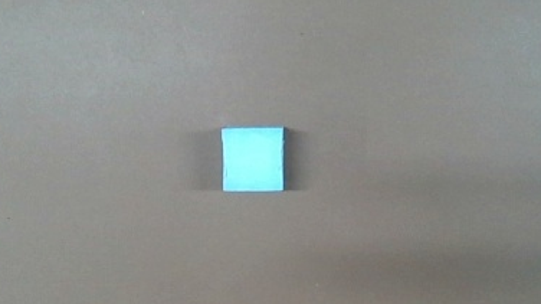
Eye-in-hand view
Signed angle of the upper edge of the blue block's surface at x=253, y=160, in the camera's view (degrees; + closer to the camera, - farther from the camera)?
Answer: 5
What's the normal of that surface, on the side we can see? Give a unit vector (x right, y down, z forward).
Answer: [0.02, 0.07, -1.00]
